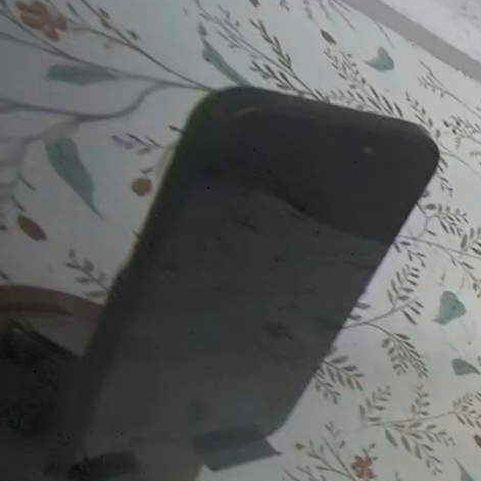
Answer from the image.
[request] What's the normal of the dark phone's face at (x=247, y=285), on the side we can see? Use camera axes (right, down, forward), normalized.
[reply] x=0.45, y=0.68, z=-0.57
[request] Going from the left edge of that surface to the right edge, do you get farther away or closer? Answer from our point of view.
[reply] Farther away
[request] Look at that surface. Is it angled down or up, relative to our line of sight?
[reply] Down
